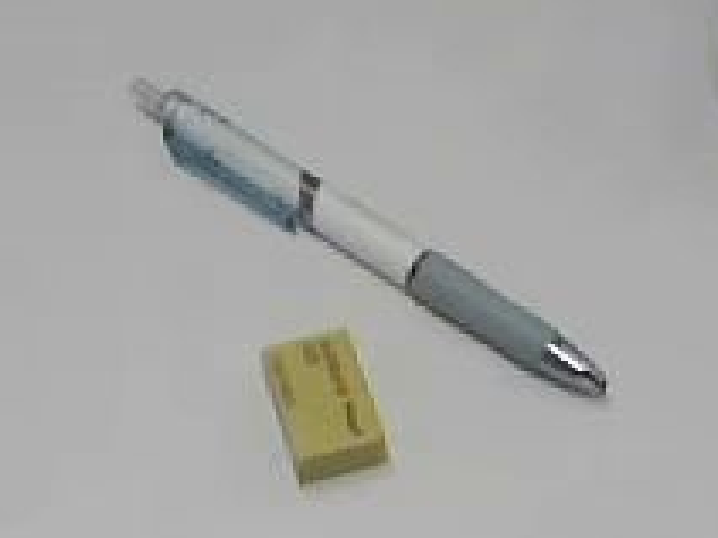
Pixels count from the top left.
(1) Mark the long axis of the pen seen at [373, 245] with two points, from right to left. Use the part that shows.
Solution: [607, 386] and [128, 96]
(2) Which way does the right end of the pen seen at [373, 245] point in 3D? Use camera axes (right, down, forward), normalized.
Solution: (0.79, 0.47, -0.39)
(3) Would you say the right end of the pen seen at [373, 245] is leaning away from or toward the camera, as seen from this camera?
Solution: toward
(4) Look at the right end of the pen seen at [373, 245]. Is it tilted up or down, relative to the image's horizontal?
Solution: down
